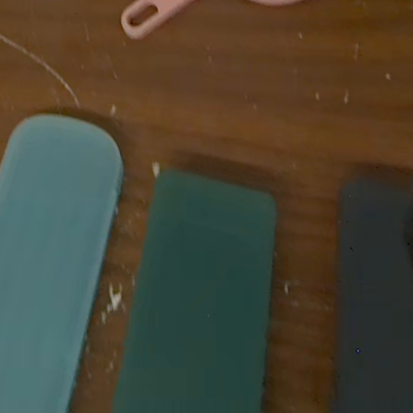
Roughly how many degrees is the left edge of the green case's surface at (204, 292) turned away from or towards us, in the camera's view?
4 degrees away
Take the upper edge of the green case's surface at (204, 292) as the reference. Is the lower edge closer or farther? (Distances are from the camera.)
closer
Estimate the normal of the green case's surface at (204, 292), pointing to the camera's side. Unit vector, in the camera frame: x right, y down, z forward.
x=-0.06, y=-0.26, z=-0.96
